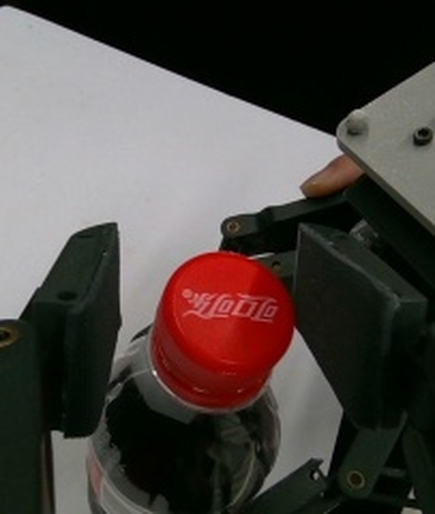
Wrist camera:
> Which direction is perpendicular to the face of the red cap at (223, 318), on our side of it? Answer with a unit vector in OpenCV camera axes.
x=0.18, y=-0.54, z=-0.82
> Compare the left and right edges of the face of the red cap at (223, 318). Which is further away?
the right edge
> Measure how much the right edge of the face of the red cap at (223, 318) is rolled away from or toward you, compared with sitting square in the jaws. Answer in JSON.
{"direction": "away", "degrees": 6}
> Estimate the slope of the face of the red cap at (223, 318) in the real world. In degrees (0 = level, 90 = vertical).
6 deg
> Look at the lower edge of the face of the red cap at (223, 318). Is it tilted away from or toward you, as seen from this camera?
toward
